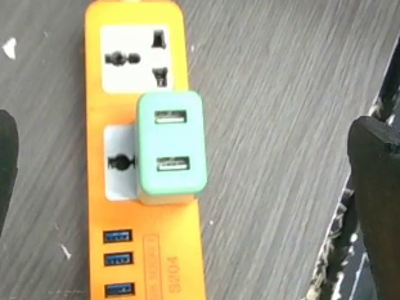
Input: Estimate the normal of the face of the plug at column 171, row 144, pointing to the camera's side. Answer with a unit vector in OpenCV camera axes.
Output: (0.14, -0.16, -0.98)
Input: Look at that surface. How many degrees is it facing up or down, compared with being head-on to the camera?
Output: Up by 10 degrees
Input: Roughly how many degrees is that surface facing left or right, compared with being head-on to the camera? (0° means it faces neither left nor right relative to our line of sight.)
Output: Right by 5 degrees
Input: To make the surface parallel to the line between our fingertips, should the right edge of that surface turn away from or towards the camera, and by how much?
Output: Turn it towards the camera by 7 degrees
